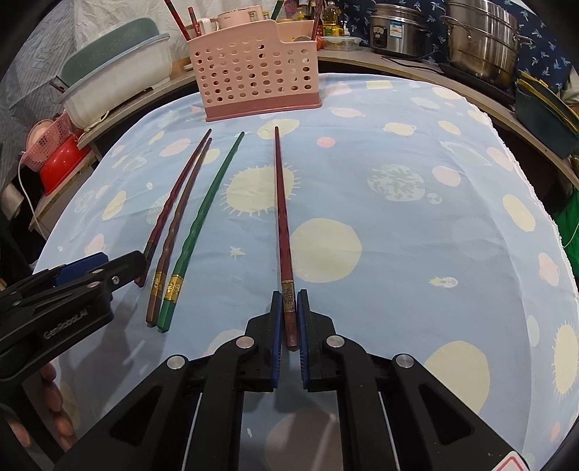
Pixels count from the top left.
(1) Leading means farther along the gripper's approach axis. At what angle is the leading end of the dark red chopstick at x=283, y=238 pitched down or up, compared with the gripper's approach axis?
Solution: 38 degrees up.
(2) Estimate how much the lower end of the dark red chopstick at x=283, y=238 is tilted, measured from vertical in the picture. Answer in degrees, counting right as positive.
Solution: 4
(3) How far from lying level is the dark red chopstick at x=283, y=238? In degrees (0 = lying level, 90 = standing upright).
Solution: 1 degree.
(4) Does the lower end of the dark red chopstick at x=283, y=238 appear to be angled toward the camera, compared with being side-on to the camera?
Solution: Yes.
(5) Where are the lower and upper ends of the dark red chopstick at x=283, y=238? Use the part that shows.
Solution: x=293, y=351 and x=275, y=126
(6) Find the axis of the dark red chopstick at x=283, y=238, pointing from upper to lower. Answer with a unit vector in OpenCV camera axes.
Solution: [0.08, 0.77, -0.63]
